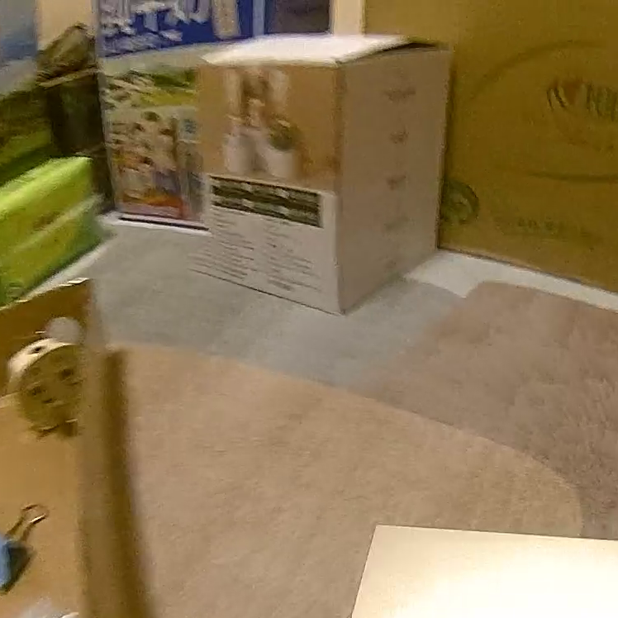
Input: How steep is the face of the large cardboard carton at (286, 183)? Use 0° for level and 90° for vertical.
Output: 90°
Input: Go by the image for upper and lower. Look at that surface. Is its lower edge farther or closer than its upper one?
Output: farther
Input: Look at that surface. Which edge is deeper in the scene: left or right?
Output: the left edge
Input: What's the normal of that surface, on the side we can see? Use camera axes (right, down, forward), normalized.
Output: [-0.62, 0.43, -0.66]
